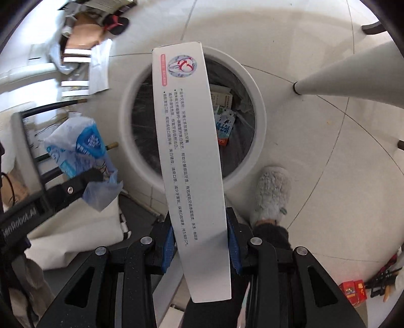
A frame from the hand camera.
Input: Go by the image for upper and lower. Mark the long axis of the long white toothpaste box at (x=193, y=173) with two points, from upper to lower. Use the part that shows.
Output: (x=176, y=43) and (x=214, y=302)
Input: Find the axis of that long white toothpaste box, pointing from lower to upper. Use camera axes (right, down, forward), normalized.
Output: (-0.14, -0.99, -0.01)
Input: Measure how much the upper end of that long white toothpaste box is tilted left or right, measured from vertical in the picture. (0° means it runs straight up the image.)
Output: Left by 8°.
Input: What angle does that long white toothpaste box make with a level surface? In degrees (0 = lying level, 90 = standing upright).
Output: 16°.
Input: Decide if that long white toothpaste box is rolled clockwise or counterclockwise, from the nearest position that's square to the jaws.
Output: Counterclockwise.
